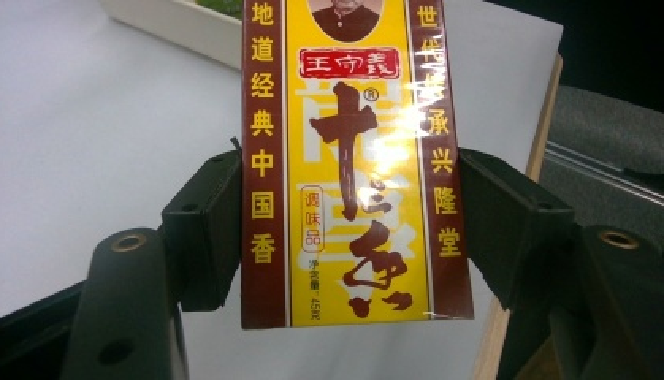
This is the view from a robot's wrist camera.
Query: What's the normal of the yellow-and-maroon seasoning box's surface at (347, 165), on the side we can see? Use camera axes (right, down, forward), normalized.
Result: x=0.11, y=-0.18, z=-0.98
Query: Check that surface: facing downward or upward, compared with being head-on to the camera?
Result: Up
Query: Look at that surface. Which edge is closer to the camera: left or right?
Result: Left
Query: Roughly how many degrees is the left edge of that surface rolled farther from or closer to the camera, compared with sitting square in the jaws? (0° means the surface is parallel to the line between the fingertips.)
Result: Closer by 6 degrees
